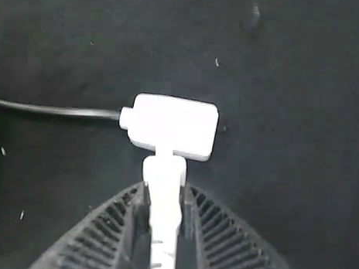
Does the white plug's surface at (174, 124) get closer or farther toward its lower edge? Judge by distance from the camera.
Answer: closer
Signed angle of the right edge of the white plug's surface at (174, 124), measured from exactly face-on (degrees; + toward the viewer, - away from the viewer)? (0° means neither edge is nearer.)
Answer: 5
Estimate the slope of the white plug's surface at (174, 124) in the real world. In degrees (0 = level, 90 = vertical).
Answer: 9°
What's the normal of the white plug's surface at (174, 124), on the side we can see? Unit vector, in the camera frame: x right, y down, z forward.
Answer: (-0.06, -0.12, -0.99)
